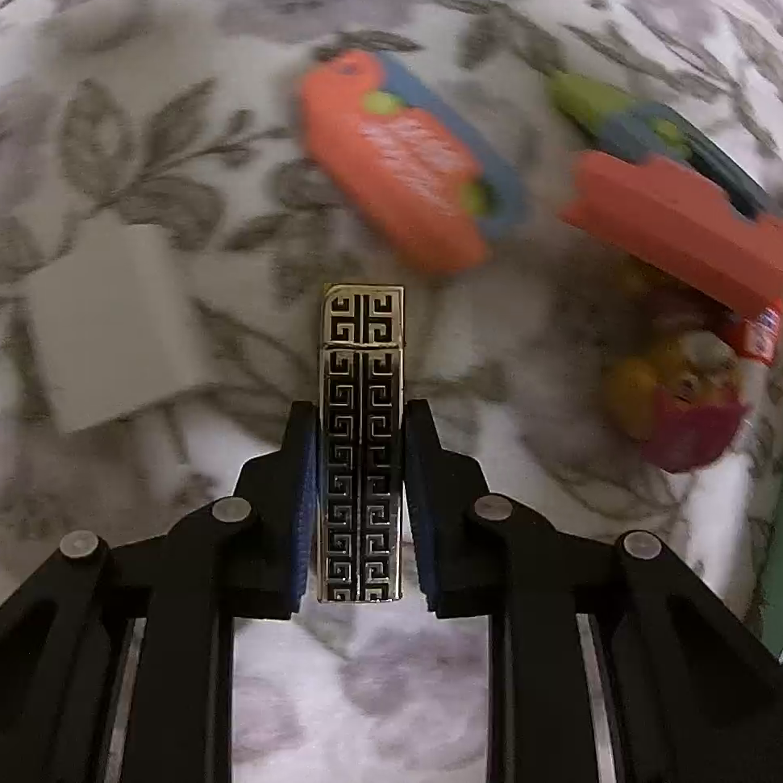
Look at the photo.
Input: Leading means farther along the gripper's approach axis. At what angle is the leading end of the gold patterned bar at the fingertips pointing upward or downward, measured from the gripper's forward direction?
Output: Upward by 62 deg.
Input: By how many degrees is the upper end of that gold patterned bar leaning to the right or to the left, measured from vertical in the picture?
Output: To the right by 1 deg.
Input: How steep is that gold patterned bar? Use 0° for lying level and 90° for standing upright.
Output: 1 deg.
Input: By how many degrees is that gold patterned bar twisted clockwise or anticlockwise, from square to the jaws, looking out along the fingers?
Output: Clockwise by 1 deg.
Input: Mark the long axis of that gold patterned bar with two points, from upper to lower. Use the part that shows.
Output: column 362, row 285 and column 358, row 602
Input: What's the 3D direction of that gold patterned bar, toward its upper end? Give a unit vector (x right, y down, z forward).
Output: [0.00, -1.00, 0.02]
